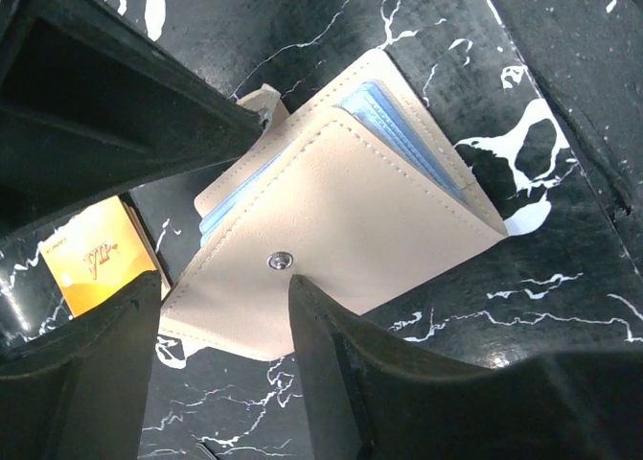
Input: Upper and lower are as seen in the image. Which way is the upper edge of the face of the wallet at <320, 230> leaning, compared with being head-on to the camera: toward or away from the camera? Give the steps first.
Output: Normal (right, down, forward): x=0.14, y=0.59, z=-0.79
Result: toward
